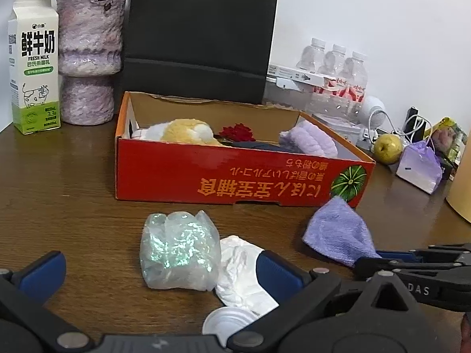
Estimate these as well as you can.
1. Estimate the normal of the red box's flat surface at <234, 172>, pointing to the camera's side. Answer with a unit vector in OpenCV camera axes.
(0.27, 0.52, -0.81)
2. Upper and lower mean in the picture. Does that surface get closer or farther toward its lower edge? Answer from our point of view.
Farther
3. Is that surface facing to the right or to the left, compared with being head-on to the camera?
To the right
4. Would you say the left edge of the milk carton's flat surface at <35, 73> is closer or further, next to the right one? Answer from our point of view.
Closer
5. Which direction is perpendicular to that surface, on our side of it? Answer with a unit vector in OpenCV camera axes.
(0.78, 0.40, -0.48)
